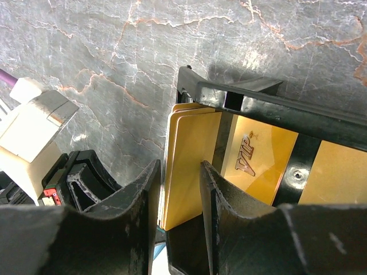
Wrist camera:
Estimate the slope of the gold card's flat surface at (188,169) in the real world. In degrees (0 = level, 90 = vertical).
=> 69 degrees
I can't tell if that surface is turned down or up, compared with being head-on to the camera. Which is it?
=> down
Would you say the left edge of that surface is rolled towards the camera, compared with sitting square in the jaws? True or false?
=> true
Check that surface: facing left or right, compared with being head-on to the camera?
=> right
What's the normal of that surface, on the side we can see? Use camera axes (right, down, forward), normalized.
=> (0.61, 0.39, -0.69)
